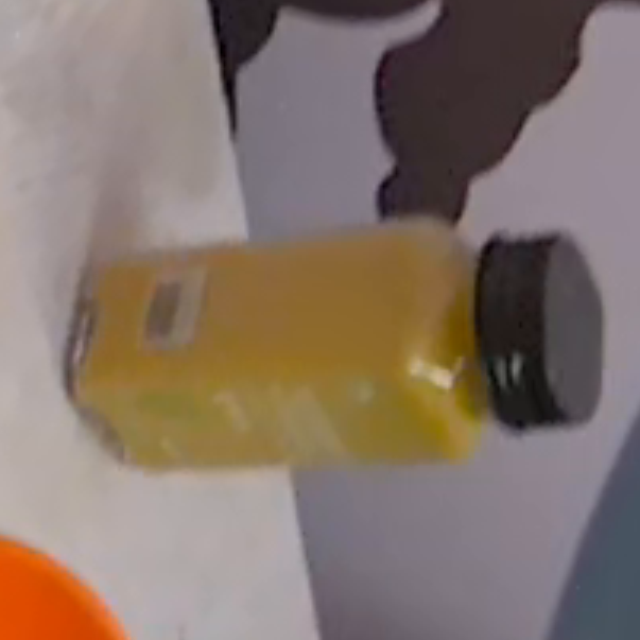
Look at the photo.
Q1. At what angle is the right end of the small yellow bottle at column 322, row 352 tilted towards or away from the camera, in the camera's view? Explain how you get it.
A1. Ends: right column 603, row 339; left column 70, row 364
Axis, left to right (right, down, forward): x=0.93, y=-0.05, z=-0.36
Result: Towards the camera by 21 degrees.

